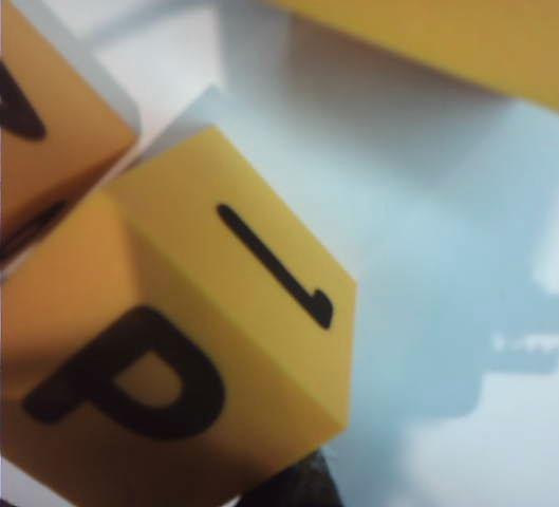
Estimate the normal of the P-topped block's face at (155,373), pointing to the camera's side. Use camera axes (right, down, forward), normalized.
x=-0.16, y=0.36, z=-0.92

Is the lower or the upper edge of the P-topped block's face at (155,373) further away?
lower

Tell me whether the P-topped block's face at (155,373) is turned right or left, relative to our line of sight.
left

